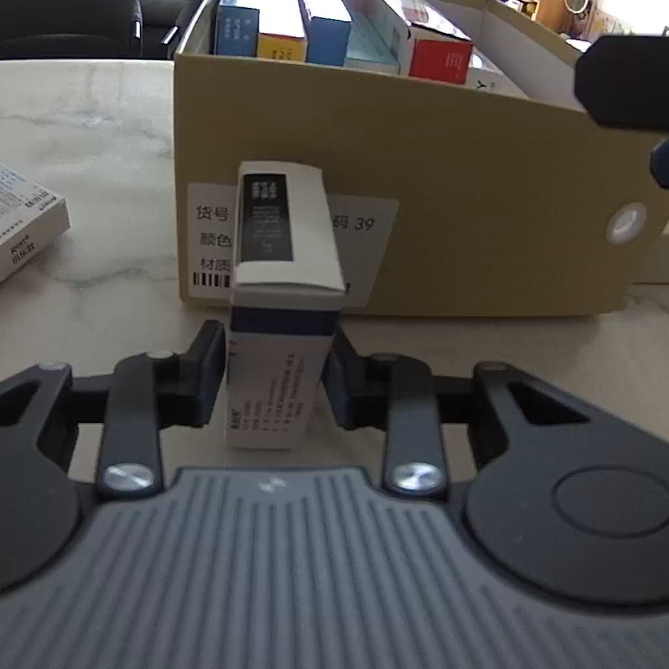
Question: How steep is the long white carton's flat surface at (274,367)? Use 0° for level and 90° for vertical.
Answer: 89°.

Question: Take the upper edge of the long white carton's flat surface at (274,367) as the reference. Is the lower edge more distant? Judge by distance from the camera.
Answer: Yes.

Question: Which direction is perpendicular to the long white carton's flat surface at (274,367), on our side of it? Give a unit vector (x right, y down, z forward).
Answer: [0.06, 0.76, -0.64]

